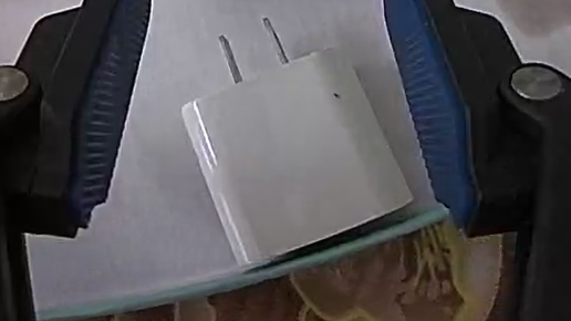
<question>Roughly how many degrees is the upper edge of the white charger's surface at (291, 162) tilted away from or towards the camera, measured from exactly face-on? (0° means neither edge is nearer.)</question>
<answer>2 deg away</answer>
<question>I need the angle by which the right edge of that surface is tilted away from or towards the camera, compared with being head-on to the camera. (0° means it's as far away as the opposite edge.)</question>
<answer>8 deg towards</answer>
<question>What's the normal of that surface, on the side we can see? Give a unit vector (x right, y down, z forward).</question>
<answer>[-0.15, -0.04, -0.99]</answer>
